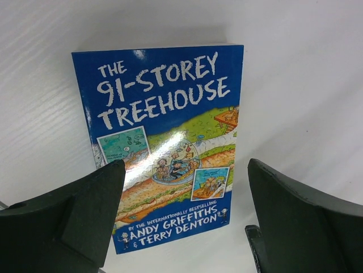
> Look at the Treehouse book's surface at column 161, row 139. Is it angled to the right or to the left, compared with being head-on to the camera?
To the right
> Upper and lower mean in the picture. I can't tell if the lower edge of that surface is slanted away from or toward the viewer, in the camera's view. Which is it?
Away from the viewer
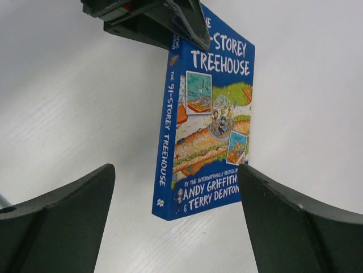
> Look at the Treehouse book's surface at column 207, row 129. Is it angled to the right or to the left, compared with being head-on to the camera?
To the right
